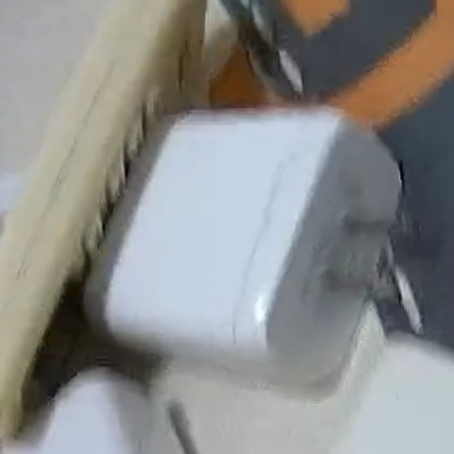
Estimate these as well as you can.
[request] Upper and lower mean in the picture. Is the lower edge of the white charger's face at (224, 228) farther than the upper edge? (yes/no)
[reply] no
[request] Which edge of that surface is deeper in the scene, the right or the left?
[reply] left
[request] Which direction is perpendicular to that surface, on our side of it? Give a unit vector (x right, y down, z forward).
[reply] [-0.51, -0.45, -0.73]
